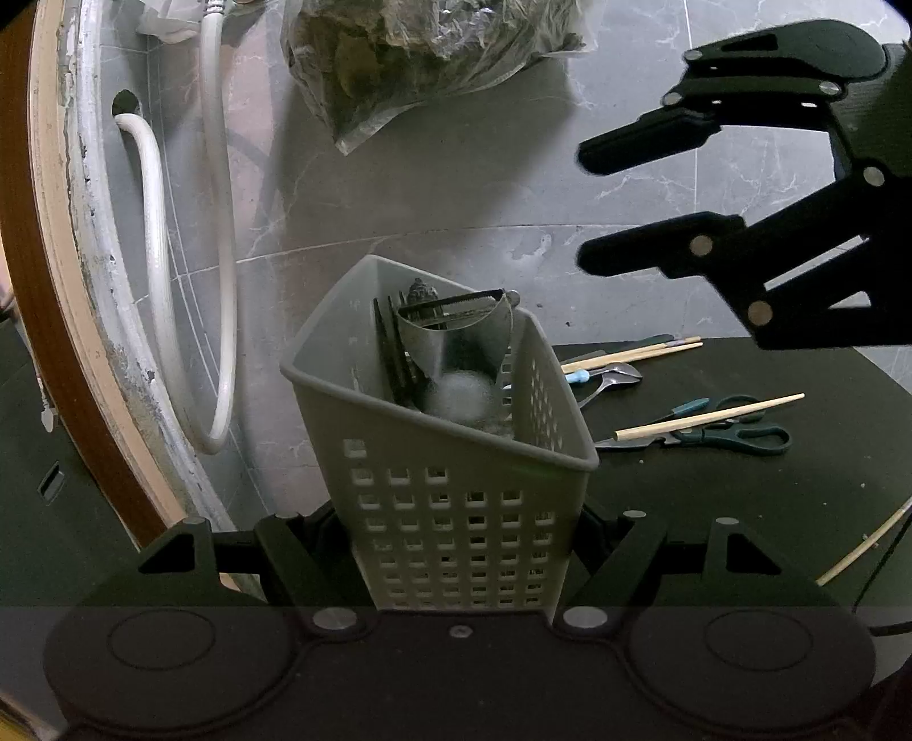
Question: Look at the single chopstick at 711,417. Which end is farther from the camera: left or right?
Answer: Right

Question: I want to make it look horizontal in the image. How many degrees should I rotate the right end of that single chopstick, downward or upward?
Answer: Turn it down by 13 deg

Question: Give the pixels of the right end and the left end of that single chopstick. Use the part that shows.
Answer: 805,395 and 614,437

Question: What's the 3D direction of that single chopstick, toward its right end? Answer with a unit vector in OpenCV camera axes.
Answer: (0.99, -0.13, 0.10)

